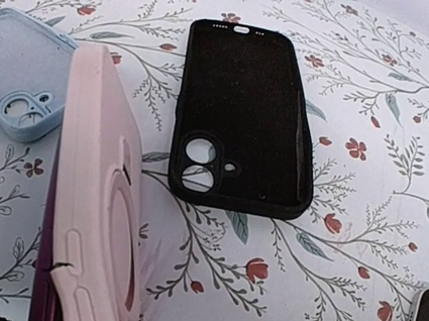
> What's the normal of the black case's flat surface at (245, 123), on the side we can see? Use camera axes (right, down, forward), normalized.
[0.14, -0.55, -0.82]
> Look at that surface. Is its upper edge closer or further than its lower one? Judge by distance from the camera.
Further.
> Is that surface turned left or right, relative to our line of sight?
Right.
